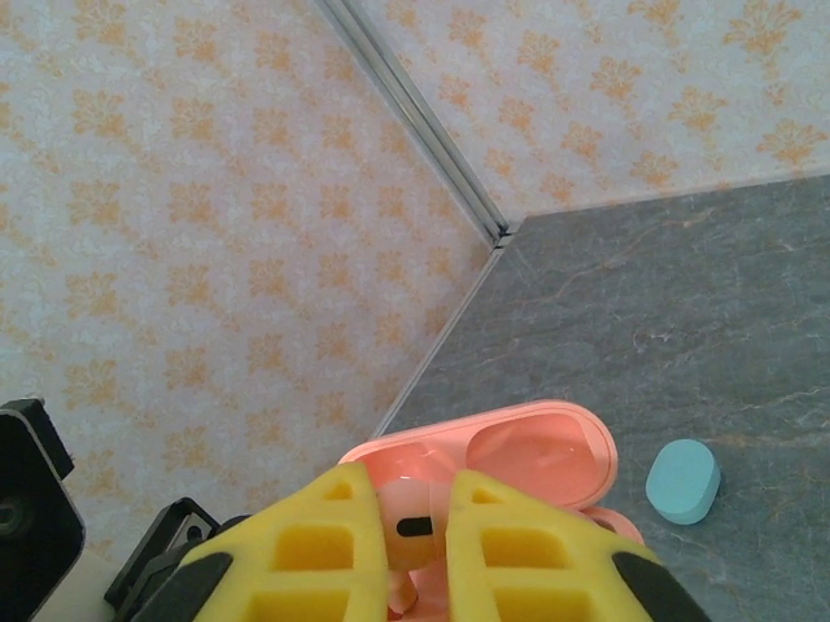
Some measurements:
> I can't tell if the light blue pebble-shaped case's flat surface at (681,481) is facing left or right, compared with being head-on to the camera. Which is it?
left
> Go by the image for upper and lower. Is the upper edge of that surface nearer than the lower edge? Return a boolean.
false
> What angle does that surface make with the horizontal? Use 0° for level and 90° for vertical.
2 degrees
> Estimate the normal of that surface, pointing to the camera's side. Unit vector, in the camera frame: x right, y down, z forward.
x=-0.59, y=-0.64, z=-0.50
